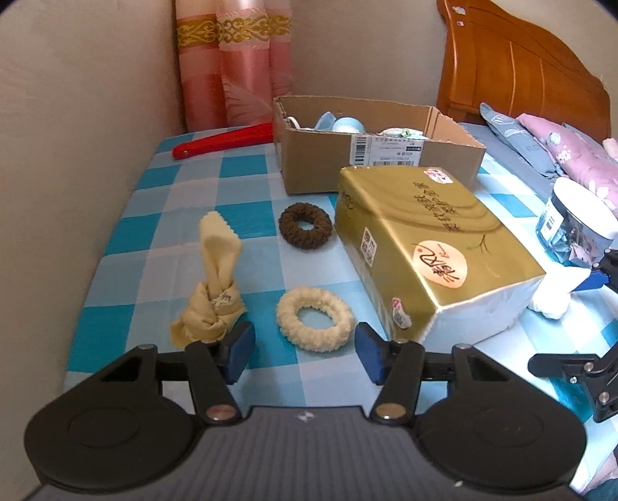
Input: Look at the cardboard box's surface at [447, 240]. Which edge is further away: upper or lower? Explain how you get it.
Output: Normal (right, down, forward): (0.02, -0.73, -0.69)
Result: The upper edge
